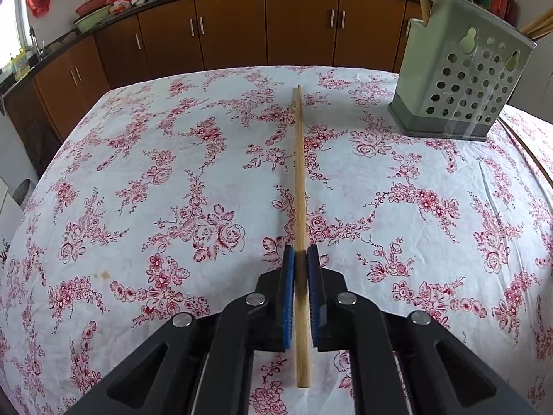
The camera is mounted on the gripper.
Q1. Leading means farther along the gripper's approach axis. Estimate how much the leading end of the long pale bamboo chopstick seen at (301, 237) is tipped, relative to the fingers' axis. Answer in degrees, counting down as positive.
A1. -37

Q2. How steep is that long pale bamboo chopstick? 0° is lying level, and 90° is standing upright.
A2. 0 deg

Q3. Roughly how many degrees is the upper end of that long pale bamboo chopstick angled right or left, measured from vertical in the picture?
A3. 1 deg left

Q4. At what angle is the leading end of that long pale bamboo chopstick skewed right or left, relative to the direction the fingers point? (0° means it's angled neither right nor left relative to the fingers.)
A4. 1 deg left

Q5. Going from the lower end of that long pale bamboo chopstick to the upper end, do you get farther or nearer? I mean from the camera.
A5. Farther

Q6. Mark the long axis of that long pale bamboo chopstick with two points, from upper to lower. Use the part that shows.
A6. (298, 85) and (303, 387)

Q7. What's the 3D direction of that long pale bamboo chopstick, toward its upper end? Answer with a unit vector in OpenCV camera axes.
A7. [0.05, -0.82, 0.56]

